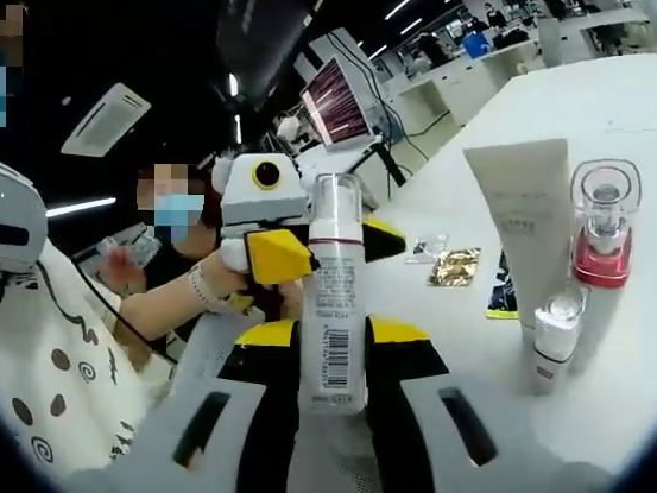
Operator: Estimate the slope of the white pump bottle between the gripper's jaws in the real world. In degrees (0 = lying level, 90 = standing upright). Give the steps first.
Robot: Ends: upper (339, 173); lower (332, 413)
Axis, lower to upper (right, down, forward): [0.04, -0.94, 0.34]
Up: [-0.58, -0.71, -0.40]
Result: 31 deg
